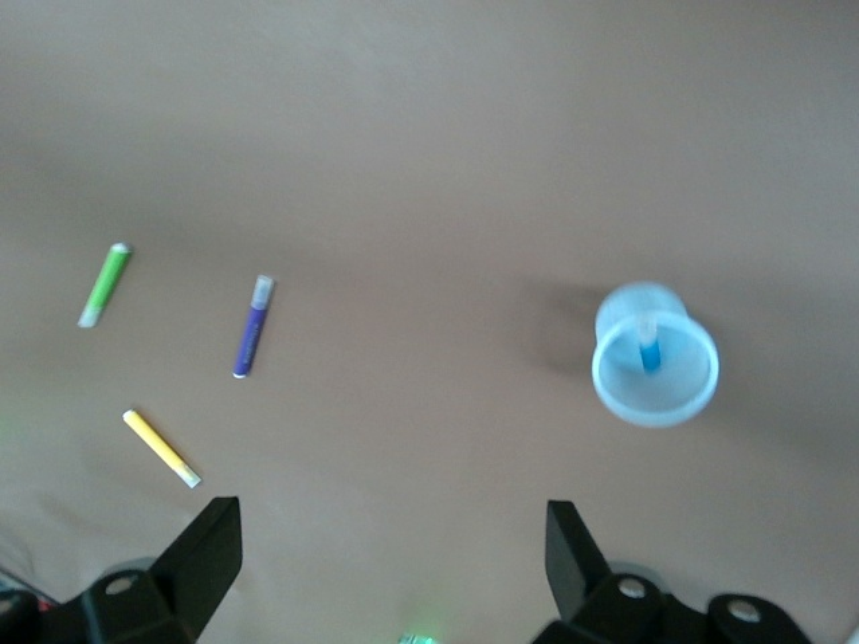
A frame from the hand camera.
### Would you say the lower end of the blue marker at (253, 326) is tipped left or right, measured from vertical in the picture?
Left.

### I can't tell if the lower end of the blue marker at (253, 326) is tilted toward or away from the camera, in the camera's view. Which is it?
Away from the camera.

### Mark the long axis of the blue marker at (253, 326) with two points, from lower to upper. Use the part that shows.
(239, 378) and (267, 276)

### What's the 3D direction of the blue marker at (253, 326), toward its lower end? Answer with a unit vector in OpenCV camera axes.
x=-0.37, y=0.85, z=0.38

